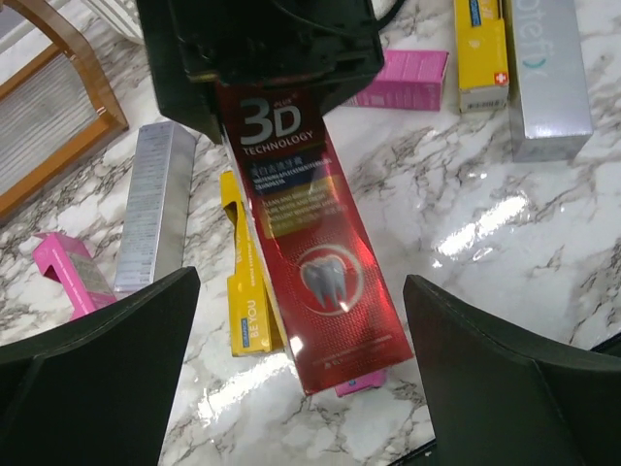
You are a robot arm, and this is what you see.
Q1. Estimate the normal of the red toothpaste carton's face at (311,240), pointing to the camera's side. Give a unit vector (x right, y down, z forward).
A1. (0.07, -0.29, -0.95)

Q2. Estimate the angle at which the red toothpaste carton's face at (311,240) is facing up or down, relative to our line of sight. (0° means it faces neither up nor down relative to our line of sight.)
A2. 16° up

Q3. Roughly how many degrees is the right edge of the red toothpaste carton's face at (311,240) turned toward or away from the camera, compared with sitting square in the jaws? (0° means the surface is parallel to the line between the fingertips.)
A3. 5° away from the camera

